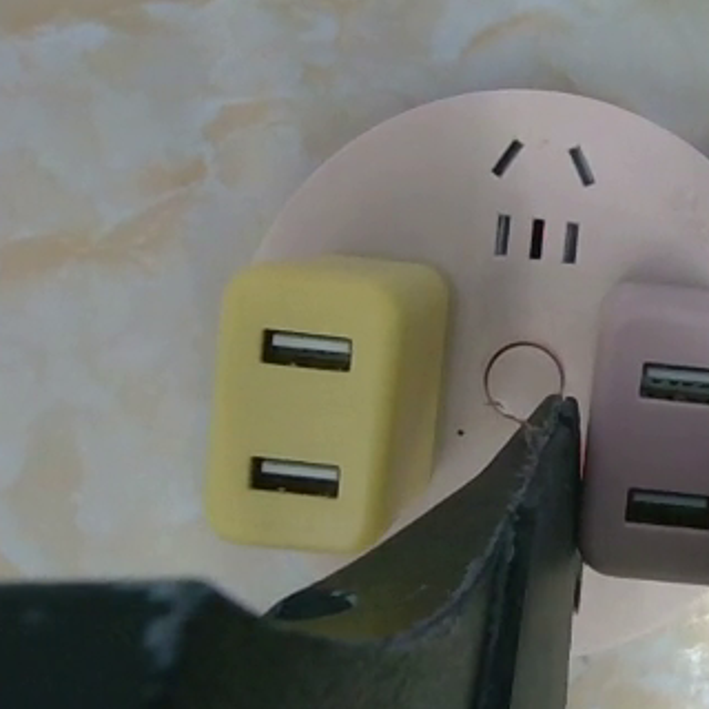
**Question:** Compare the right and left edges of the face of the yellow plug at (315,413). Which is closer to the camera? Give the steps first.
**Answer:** Normal (right, down, forward): x=-0.24, y=0.05, z=-0.97
Result: The right edge.

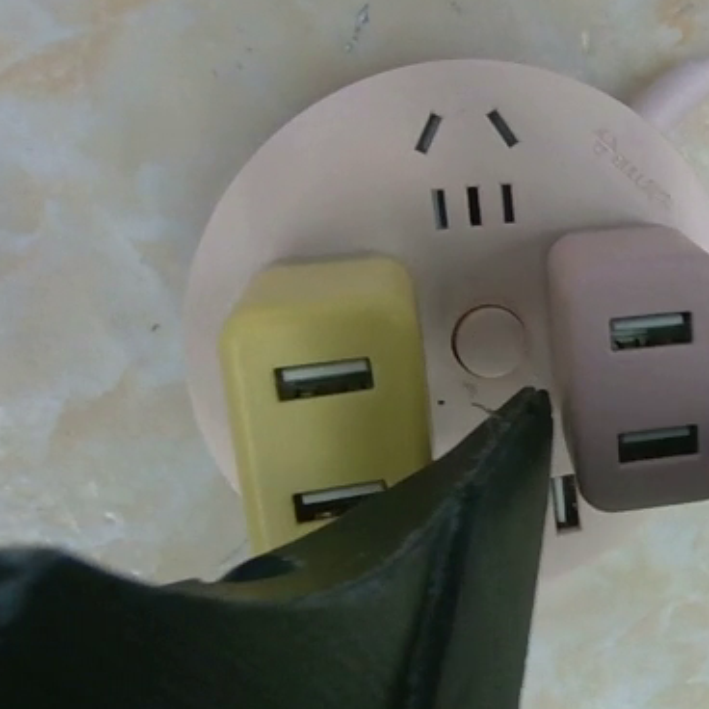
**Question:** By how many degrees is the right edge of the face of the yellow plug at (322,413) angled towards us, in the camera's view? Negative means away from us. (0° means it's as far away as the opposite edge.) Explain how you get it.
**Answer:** Normal (right, down, forward): x=-0.04, y=0.21, z=-0.98
Result: 4

